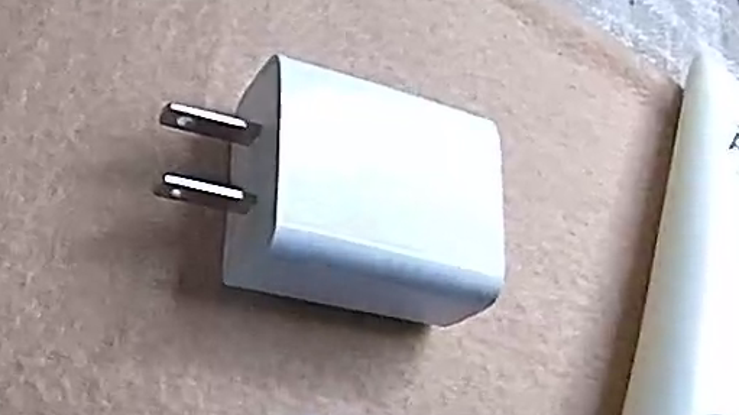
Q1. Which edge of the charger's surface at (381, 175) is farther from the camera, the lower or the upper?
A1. Upper.

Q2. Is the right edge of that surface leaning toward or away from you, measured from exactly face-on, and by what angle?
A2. Away by 33 degrees.

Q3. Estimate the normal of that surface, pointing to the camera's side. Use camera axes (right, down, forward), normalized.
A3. x=0.51, y=-0.34, z=-0.79

